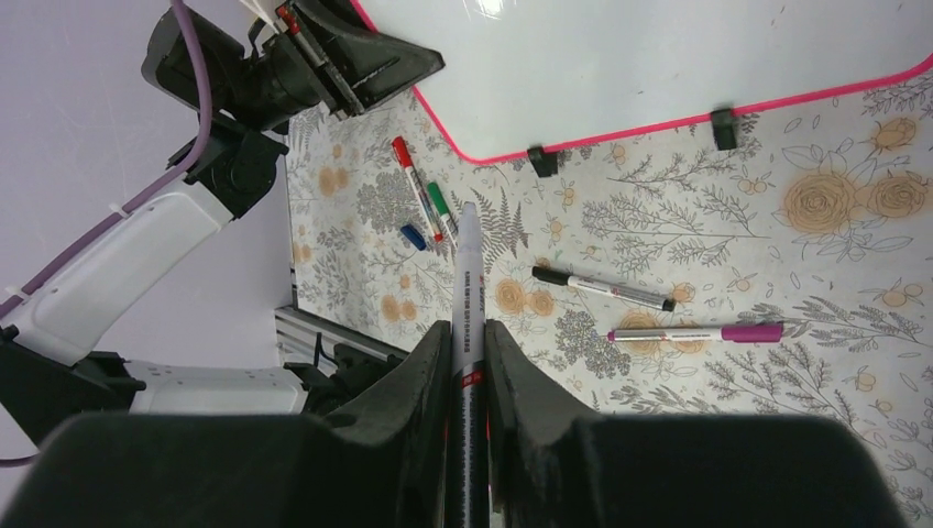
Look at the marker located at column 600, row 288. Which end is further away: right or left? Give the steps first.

Ends: left column 532, row 271; right column 674, row 305
Axis, right to left (right, down, forward): [-0.76, -0.19, 0.62]
Result: The left end

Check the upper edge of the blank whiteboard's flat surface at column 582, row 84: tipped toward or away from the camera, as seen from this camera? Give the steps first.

Normal (right, down, forward): [-0.34, 0.83, -0.45]
Result: Toward the camera

